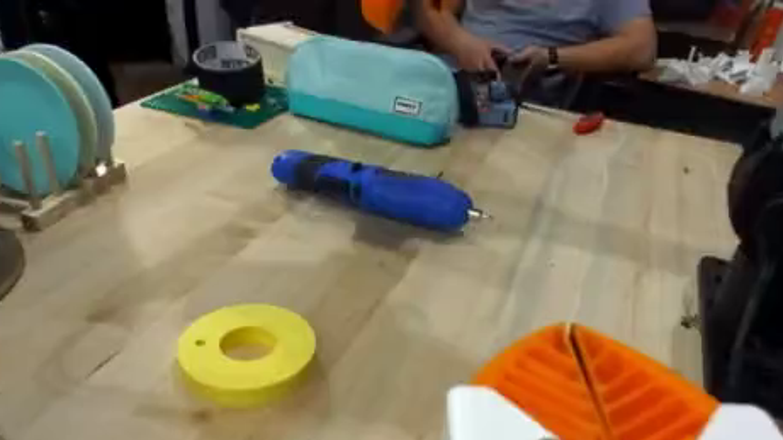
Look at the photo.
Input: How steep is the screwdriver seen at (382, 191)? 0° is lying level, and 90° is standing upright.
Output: 1 degree
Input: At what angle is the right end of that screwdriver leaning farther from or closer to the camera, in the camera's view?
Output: Closer to the camera by 24 degrees
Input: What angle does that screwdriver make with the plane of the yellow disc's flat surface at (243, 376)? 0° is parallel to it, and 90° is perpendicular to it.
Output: 1 degree
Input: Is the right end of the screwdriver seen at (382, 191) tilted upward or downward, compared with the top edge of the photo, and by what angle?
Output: Downward by 15 degrees
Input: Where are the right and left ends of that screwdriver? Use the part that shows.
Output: (487, 219) and (272, 162)
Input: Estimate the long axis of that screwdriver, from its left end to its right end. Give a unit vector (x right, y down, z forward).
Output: x=0.90, y=0.24, z=-0.37
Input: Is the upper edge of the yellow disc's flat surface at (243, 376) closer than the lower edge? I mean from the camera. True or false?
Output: False
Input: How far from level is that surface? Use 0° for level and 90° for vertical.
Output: 1 degree
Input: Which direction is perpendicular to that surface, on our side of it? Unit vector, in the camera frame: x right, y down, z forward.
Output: x=0.07, y=-0.88, z=-0.47
